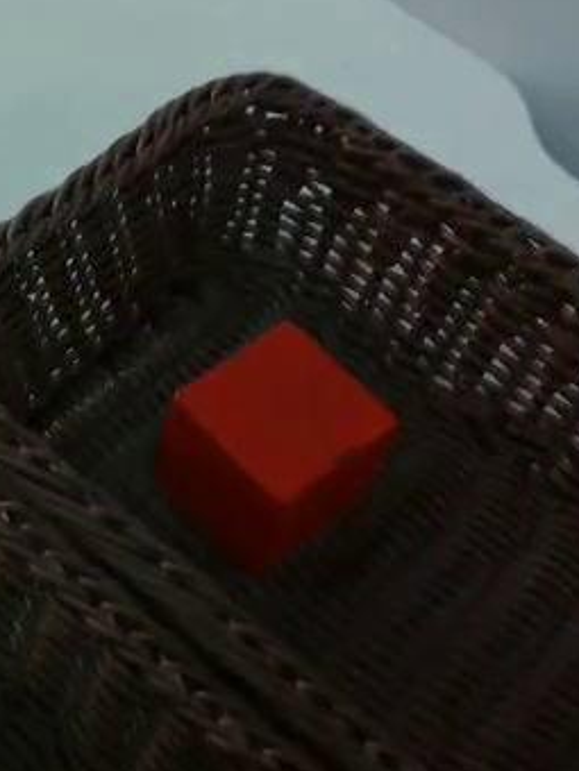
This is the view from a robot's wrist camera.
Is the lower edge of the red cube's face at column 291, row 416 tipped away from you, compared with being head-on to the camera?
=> No
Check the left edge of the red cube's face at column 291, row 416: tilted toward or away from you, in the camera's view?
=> Toward
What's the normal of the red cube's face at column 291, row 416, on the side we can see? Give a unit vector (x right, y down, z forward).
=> (0.21, -0.56, -0.80)
